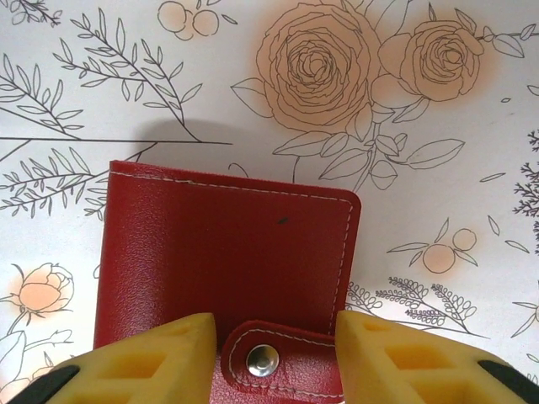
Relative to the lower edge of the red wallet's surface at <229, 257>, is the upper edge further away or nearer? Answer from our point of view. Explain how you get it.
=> Normal (right, down, forward): [0.05, 0.08, -1.00]
Result: Nearer.
